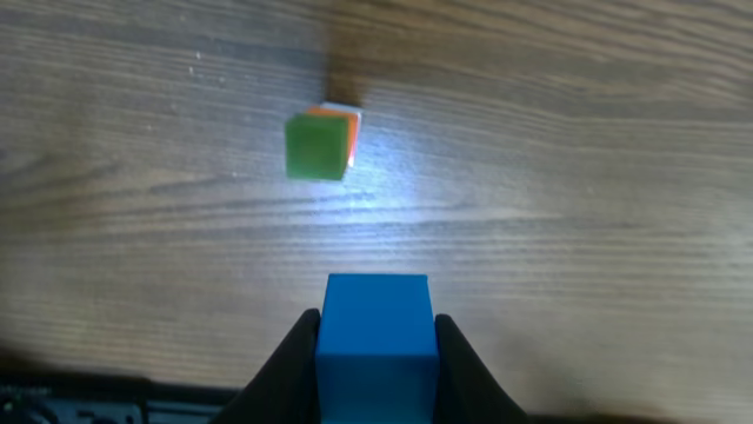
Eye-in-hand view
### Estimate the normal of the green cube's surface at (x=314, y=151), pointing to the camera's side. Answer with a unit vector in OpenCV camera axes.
x=-0.01, y=0.34, z=-0.94

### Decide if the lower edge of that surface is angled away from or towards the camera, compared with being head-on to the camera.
Away from the camera.

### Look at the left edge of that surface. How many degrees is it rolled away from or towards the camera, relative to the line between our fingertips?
Towards the camera by 3°.

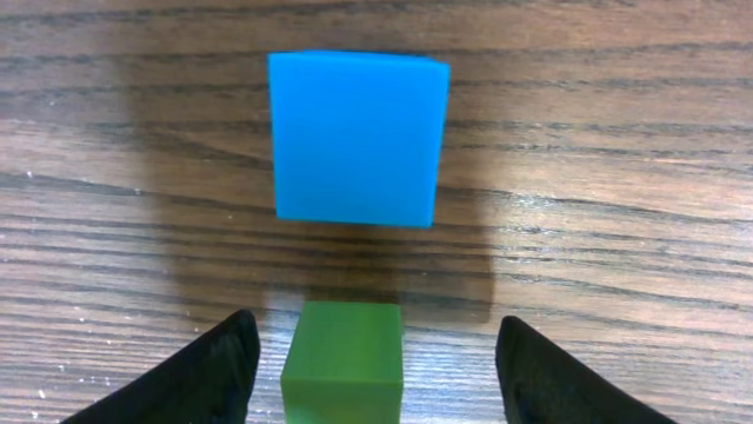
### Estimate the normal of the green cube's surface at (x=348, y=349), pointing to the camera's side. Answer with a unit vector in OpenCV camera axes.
x=0.04, y=-0.90, z=-0.43

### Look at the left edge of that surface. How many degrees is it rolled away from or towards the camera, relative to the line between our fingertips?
Towards the camera by 5°.

